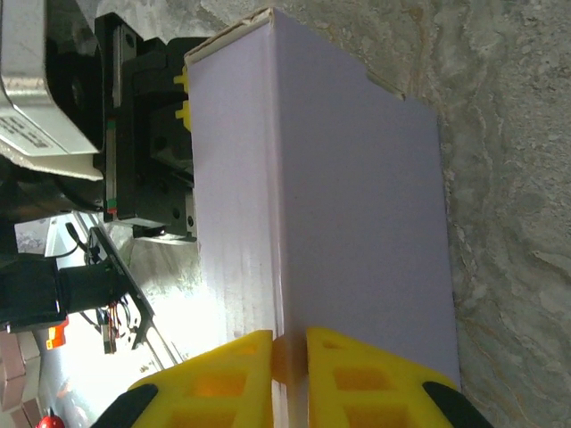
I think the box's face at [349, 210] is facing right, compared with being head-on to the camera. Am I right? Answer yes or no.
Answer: Yes
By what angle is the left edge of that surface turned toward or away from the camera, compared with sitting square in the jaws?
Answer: 49° toward the camera
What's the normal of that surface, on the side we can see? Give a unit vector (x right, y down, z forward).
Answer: [0.75, -0.07, -0.66]
